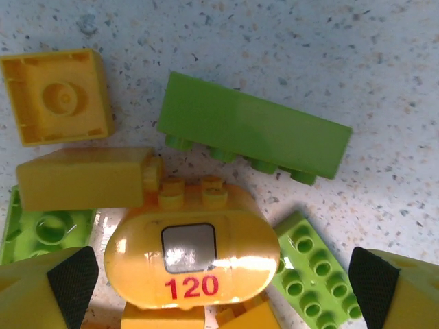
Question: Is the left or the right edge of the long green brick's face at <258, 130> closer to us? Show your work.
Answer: Normal (right, down, forward): x=0.10, y=0.24, z=-0.97
Result: the left edge

